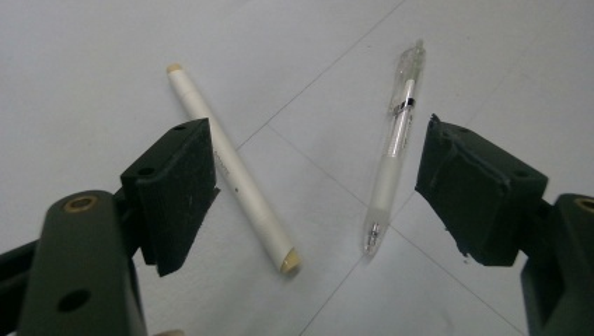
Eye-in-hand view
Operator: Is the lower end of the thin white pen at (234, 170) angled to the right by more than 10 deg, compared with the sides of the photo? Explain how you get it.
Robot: Ends: lower (292, 269); upper (172, 64)
Result: Yes.
